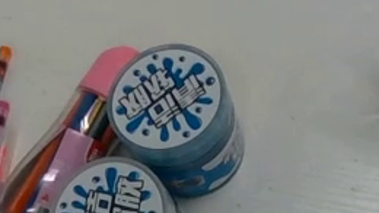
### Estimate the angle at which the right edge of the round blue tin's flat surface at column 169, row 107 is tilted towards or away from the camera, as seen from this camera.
15 degrees towards the camera

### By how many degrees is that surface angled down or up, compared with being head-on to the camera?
29 degrees up

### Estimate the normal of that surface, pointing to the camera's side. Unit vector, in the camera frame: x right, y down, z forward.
(-0.20, -0.47, -0.86)

